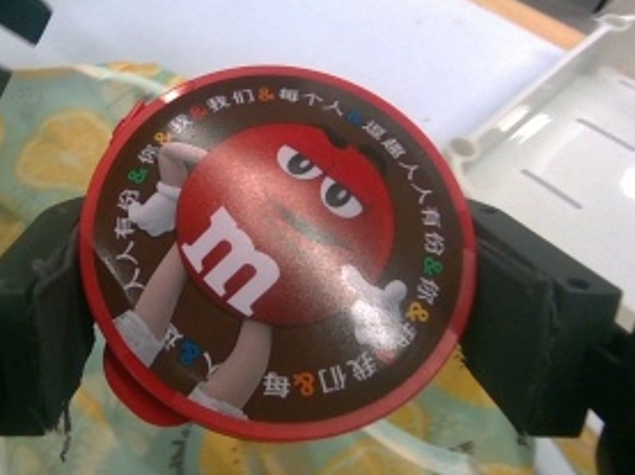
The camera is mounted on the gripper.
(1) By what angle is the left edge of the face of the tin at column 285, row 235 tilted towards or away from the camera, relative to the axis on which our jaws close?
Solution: towards by 1 degree
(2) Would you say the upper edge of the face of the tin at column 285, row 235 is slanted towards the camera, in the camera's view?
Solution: no
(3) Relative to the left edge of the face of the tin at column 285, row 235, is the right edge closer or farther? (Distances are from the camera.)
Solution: farther
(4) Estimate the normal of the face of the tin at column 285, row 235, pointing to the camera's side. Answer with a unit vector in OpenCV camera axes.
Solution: [0.19, -0.27, -0.94]
